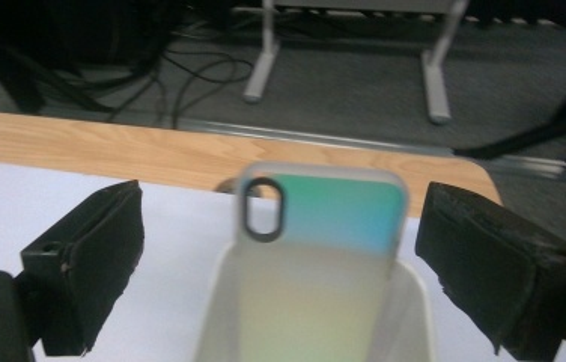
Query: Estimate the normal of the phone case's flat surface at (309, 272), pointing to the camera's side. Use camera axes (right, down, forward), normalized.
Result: (-0.05, 0.37, -0.93)
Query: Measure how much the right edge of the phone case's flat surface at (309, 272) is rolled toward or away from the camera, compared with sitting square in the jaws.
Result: 9 degrees toward the camera.
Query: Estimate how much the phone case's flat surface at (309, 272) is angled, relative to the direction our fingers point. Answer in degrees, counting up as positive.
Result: -4
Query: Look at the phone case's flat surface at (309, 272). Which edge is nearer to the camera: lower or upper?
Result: The upper edge.
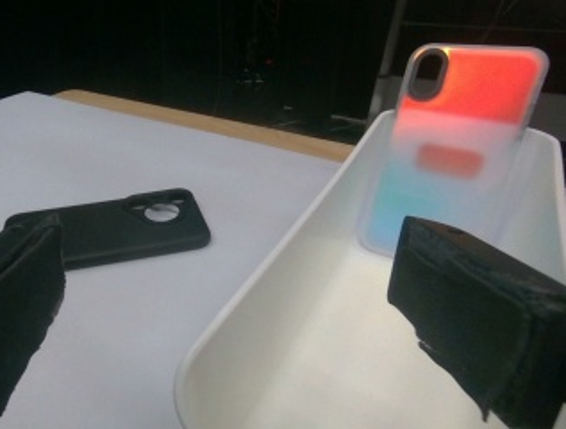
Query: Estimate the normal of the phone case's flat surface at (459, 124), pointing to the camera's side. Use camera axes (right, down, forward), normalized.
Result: (-0.22, 0.23, -0.95)
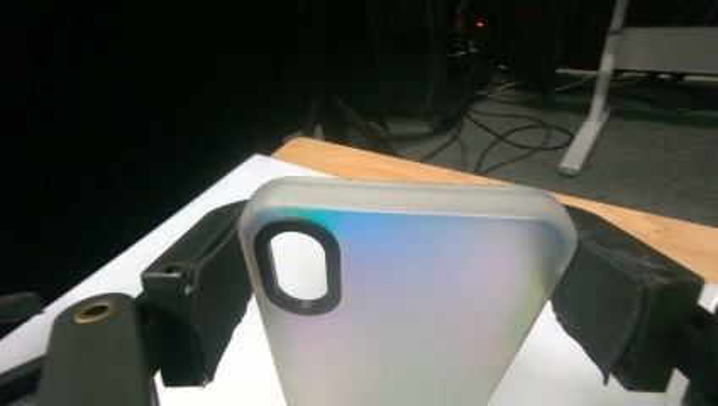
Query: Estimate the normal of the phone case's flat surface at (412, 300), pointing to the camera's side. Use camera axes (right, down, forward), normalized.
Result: (-0.04, 0.55, -0.83)
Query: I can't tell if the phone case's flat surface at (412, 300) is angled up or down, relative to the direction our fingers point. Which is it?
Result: Down.
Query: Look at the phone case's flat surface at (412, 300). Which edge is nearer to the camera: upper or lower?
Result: The upper edge.
